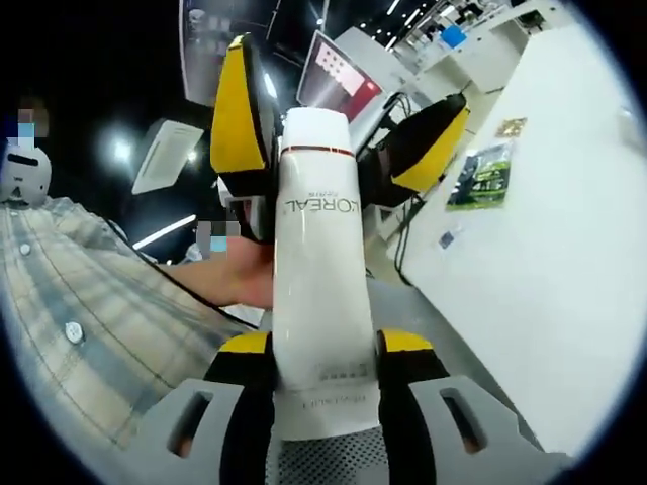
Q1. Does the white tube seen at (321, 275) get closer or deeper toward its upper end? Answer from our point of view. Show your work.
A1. Ends: upper (314, 107); lower (330, 439)
Axis, lower to upper (right, down, forward): (-0.05, -0.97, 0.22)
Result: Deeper.

